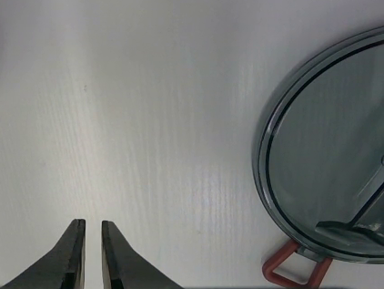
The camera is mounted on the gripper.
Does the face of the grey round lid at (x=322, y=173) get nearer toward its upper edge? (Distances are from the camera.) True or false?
true
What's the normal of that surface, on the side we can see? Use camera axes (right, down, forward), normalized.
x=0.04, y=0.19, z=-0.98
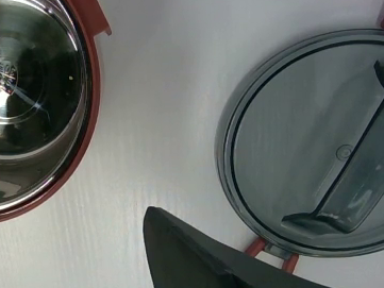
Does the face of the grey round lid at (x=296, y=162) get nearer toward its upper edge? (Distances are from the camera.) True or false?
true
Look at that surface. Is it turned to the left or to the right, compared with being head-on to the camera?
right
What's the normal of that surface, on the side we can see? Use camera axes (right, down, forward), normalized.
x=0.17, y=0.15, z=-0.97
